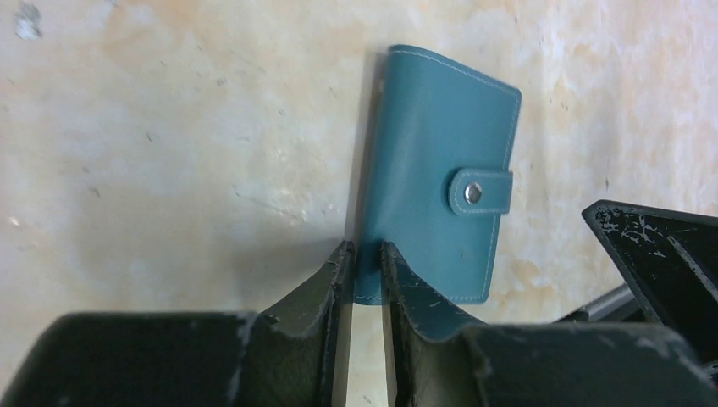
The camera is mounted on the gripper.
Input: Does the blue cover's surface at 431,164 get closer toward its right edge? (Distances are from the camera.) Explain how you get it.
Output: Normal (right, down, forward): x=0.45, y=0.11, z=-0.89
Result: Nope
